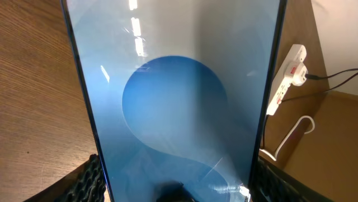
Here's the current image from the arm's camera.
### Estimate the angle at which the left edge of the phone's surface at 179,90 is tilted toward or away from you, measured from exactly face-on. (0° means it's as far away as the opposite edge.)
2° away from me

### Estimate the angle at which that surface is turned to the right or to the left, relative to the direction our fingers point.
1° to the left

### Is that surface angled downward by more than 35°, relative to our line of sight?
no

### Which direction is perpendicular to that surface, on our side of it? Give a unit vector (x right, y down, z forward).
x=-0.03, y=0.29, z=-0.96

